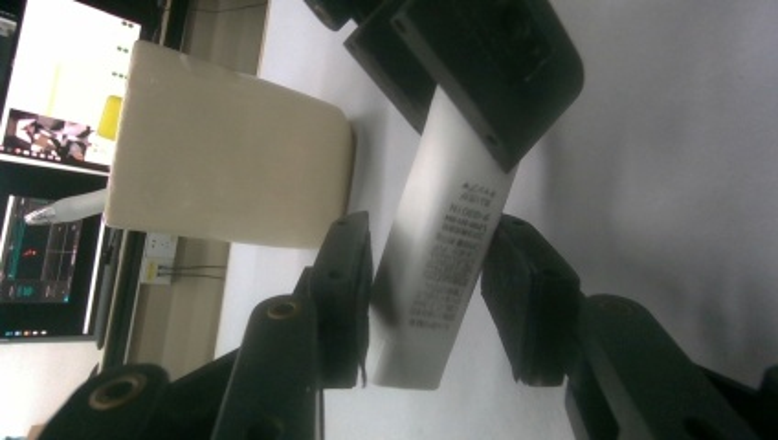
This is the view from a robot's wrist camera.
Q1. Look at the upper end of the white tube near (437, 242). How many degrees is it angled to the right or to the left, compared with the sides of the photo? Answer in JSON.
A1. {"direction": "right", "degrees": 14}

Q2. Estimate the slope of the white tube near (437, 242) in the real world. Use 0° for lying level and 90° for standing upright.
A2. 5 degrees

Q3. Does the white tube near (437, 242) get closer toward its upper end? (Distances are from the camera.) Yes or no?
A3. Yes

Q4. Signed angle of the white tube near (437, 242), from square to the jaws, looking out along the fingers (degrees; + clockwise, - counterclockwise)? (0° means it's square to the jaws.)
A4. 12

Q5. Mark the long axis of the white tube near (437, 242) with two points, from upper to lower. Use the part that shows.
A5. (473, 95) and (401, 391)

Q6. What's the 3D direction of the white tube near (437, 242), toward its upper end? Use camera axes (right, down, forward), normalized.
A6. x=0.20, y=-0.95, z=-0.22

